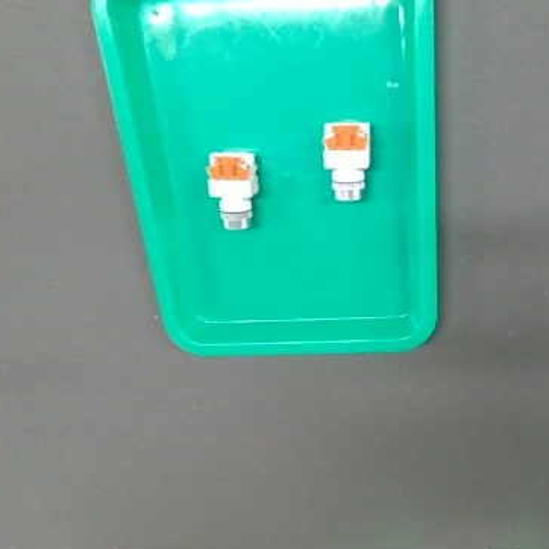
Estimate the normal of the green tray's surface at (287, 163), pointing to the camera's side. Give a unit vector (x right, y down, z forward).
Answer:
(-0.22, 0.30, -0.93)
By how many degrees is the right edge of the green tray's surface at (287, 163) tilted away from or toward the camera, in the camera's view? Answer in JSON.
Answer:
{"direction": "toward", "degrees": 12}
